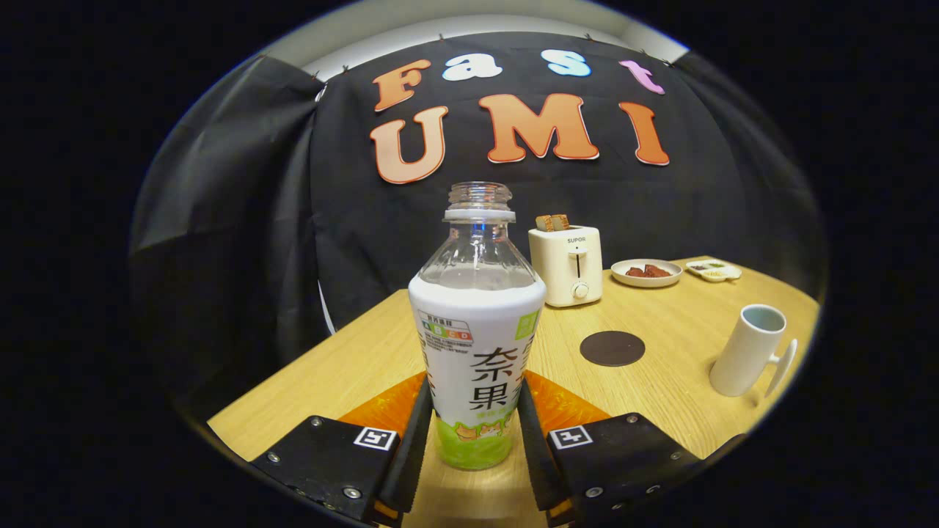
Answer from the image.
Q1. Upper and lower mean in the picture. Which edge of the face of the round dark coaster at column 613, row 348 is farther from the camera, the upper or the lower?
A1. upper

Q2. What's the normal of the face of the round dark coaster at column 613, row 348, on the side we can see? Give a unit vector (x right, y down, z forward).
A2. (-0.14, -0.96, -0.24)

